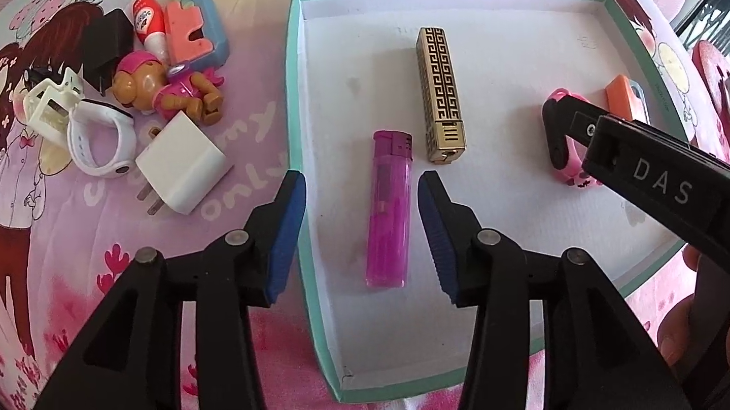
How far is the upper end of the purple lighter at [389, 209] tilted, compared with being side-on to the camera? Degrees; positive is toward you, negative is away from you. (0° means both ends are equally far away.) -5
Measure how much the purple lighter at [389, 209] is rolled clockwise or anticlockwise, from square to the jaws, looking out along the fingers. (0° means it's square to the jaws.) clockwise by 5°
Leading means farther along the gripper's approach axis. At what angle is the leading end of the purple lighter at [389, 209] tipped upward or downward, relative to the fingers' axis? up by 50°
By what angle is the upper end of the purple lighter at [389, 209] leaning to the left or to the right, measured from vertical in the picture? right by 3°
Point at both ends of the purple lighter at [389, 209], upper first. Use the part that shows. [391, 131] and [384, 287]
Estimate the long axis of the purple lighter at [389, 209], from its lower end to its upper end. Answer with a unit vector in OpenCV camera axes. (0.06, -0.99, 0.09)
